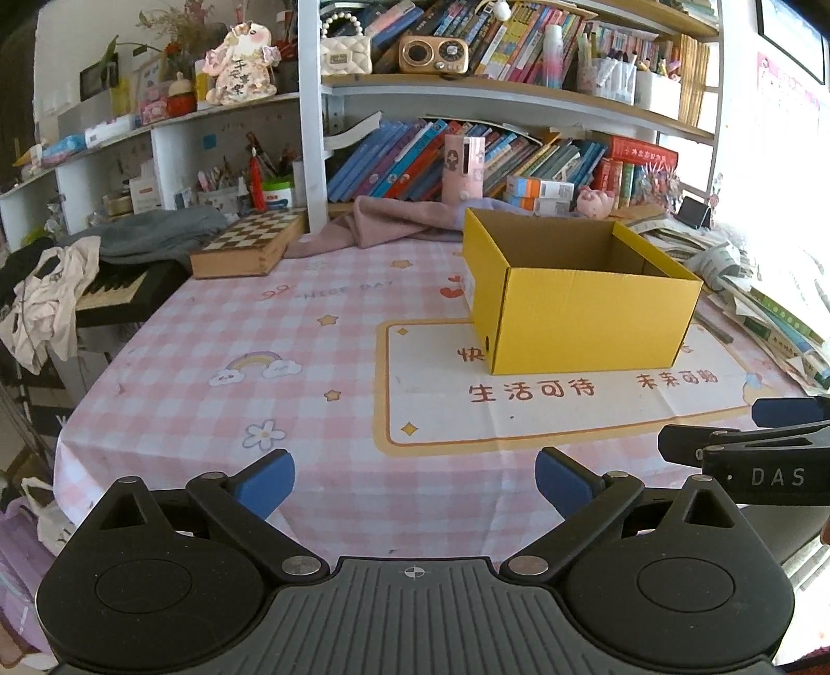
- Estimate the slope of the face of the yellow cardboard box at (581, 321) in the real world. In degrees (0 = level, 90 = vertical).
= 90°.
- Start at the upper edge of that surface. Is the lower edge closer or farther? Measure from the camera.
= Farther.
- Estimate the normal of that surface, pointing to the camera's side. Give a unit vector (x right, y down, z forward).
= [0.05, 0.56, -0.83]
